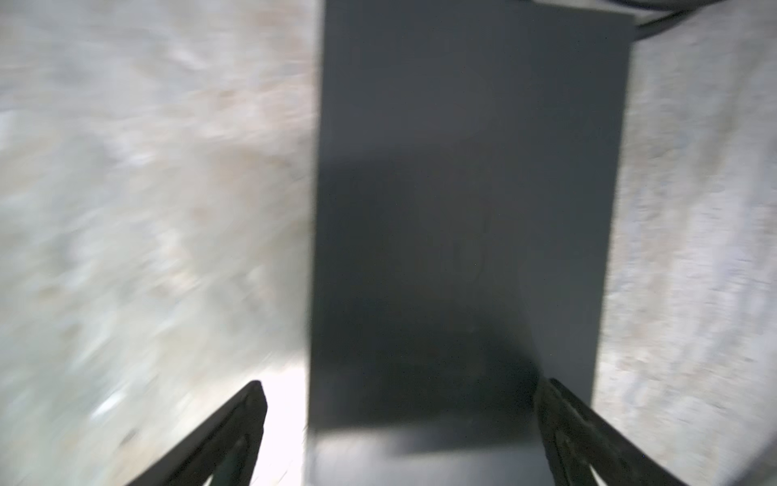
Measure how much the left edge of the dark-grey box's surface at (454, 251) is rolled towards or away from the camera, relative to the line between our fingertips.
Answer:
Towards by 1 degree
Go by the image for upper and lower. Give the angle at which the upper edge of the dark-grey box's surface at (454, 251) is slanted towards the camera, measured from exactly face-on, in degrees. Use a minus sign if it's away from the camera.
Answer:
6
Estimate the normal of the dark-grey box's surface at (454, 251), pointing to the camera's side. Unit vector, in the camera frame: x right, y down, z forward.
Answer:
(-0.01, 0.07, -1.00)
